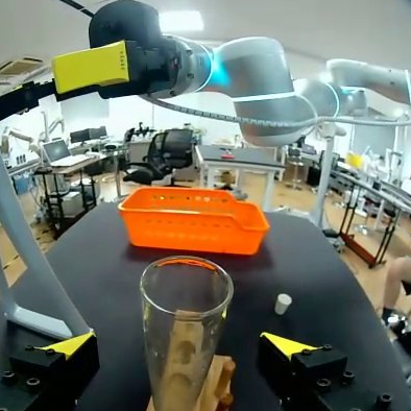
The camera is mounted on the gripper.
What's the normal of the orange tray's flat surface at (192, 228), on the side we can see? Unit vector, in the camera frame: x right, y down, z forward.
x=-0.04, y=0.49, z=-0.87
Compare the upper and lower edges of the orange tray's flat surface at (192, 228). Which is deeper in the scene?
the lower edge
